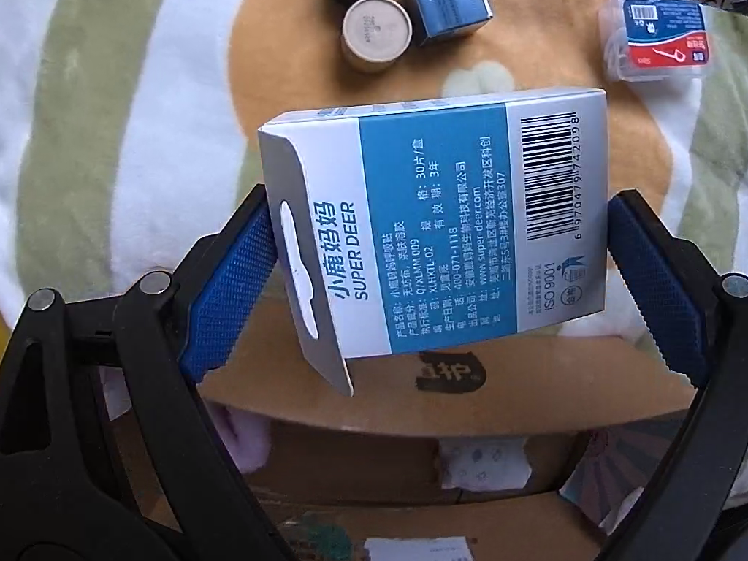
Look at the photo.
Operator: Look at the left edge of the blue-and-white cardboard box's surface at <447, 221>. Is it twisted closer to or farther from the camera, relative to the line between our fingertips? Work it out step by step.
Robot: Normal (right, down, forward): (0.05, 0.41, -0.91)
Line between the fingertips: (0.99, 0.04, -0.14)
Result: closer to the camera
